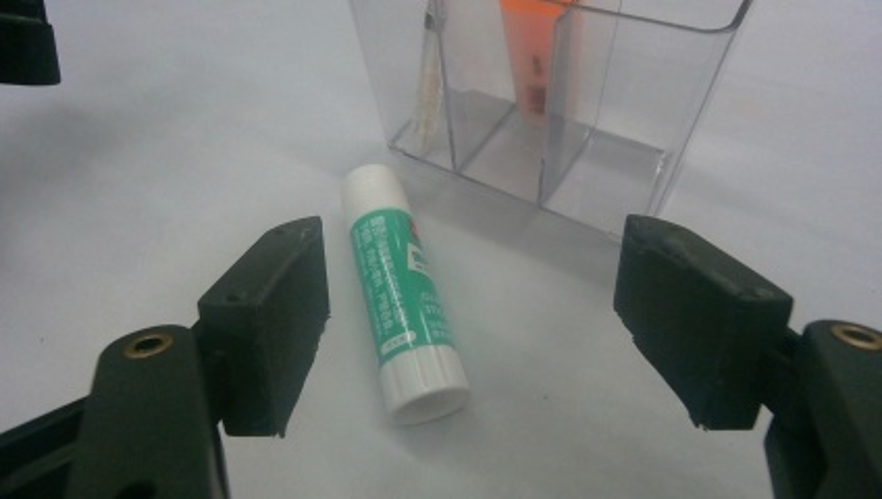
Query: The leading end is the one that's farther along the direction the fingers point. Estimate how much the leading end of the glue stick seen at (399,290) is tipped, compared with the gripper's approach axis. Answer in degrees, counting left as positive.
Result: 19
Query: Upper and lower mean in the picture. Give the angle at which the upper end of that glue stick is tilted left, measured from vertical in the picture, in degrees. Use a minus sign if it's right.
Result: 15
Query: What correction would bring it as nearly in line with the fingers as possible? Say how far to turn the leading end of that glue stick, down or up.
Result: Turn it down by 35 degrees
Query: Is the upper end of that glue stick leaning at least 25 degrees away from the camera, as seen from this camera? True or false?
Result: True
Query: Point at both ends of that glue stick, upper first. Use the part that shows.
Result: (366,165) and (432,419)
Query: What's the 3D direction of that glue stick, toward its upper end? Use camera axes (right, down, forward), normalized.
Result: [-0.27, -0.77, 0.57]
